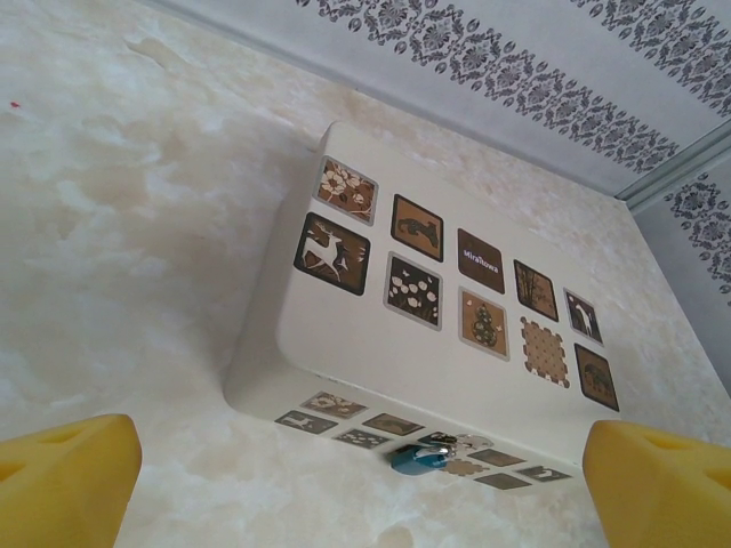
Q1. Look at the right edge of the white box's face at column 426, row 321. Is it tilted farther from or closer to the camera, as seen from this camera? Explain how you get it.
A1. Normal (right, down, forward): x=0.52, y=-0.48, z=-0.71
Result: Farther from the camera

